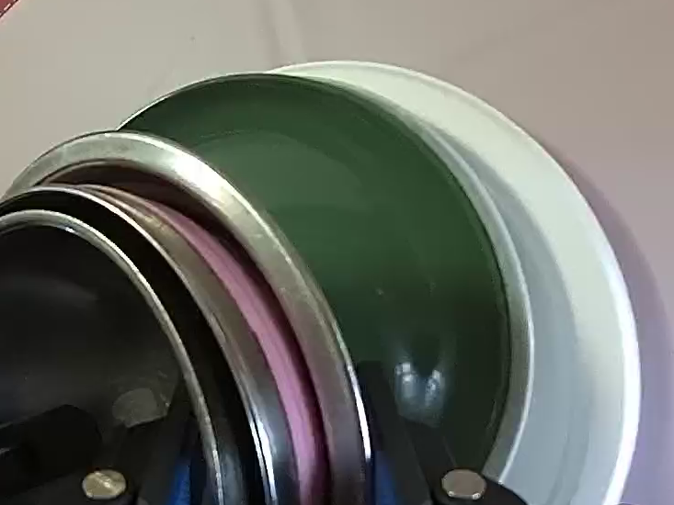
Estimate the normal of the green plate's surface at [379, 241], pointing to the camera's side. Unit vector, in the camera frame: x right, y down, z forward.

x=-0.34, y=-0.13, z=-0.93

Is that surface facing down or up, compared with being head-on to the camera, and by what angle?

9 degrees up

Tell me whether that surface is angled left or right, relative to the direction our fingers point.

left

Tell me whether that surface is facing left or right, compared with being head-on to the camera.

left

